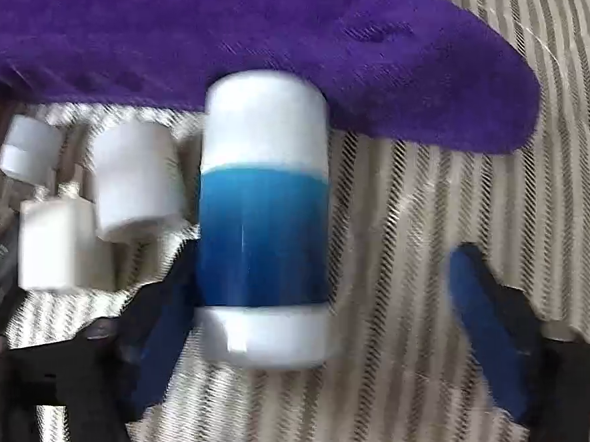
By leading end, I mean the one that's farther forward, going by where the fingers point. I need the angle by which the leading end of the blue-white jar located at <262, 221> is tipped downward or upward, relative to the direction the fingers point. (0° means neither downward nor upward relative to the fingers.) upward by 59 deg
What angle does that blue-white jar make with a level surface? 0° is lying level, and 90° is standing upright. 6 deg
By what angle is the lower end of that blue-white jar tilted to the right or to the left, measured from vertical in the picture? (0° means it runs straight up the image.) to the right by 1 deg
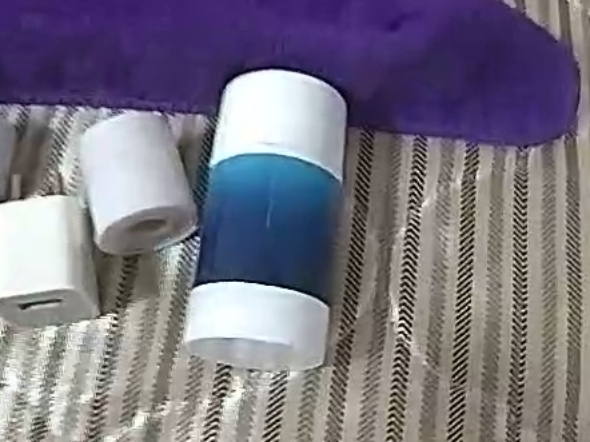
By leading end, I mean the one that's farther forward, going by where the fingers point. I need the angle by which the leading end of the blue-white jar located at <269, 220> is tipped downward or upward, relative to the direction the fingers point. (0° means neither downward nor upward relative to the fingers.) upward by 47 deg
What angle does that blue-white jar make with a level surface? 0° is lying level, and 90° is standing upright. 3 deg
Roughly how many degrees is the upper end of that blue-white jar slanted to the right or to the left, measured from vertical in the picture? to the right by 7 deg
